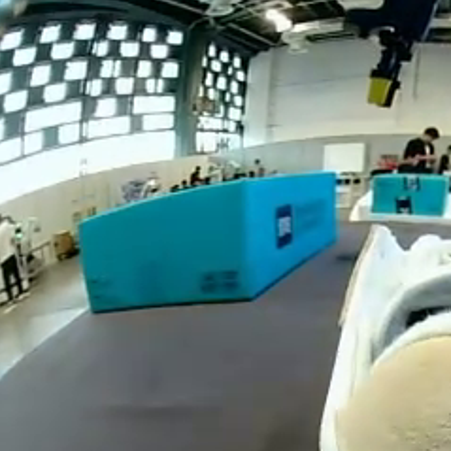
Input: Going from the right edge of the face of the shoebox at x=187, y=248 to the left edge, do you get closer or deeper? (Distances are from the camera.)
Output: Deeper.
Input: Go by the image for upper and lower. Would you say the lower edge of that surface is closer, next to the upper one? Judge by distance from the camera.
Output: No.
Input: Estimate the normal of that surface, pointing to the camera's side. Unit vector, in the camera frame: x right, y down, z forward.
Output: (-0.49, 0.18, -0.85)
